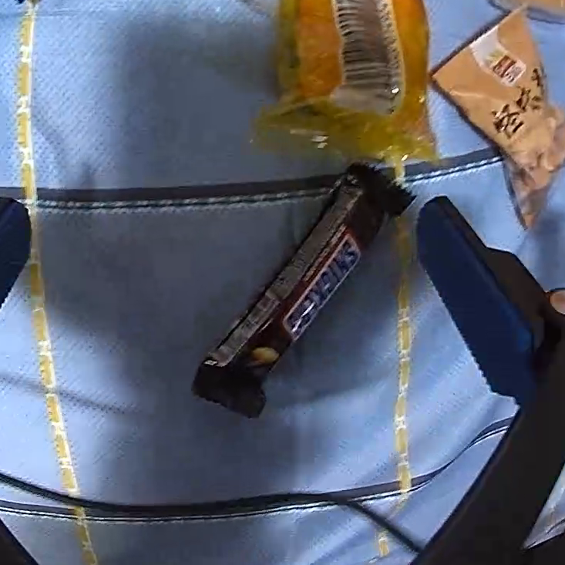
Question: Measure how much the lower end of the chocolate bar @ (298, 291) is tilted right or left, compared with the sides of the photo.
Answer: left by 38°

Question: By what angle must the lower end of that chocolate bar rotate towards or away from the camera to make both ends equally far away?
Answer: turn it towards the camera by 1°

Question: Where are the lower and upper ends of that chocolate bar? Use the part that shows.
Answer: (206, 401) and (382, 173)

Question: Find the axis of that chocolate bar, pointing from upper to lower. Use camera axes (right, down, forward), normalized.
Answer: (-0.60, 0.80, 0.02)

